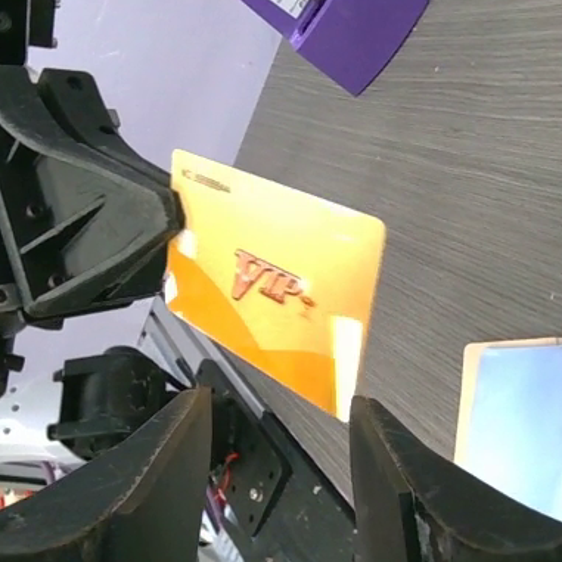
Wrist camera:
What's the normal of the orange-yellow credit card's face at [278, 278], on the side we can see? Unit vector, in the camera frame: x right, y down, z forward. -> [-0.70, 0.09, -0.71]
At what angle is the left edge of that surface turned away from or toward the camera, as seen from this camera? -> away from the camera by 45°
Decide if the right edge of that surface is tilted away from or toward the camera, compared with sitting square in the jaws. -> toward the camera
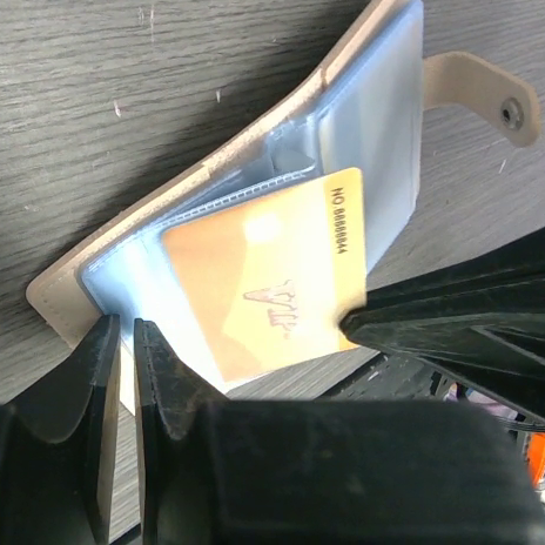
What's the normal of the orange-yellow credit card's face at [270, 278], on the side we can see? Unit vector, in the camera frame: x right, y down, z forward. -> [0.28, 0.65, -0.71]
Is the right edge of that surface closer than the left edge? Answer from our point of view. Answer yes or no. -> no
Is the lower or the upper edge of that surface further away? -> the lower edge
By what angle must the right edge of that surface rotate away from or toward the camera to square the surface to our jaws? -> turn it toward the camera by 4°
